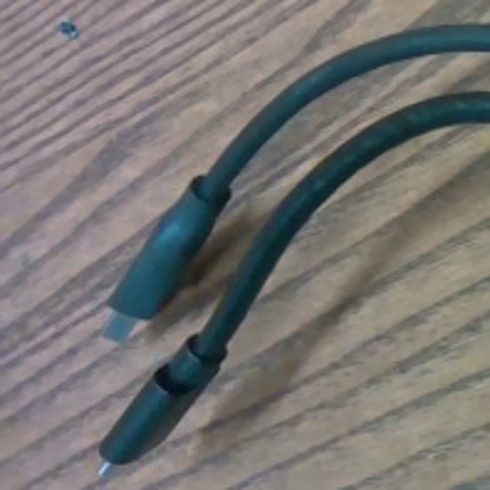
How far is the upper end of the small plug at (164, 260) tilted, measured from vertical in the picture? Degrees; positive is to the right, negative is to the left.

34

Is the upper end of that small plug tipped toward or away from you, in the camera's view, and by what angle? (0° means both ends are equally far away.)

31° toward

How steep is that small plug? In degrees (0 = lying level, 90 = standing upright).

1°

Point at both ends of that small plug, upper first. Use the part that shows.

(213, 186) and (111, 339)

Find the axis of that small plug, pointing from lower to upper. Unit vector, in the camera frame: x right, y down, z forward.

[0.44, -0.77, -0.46]

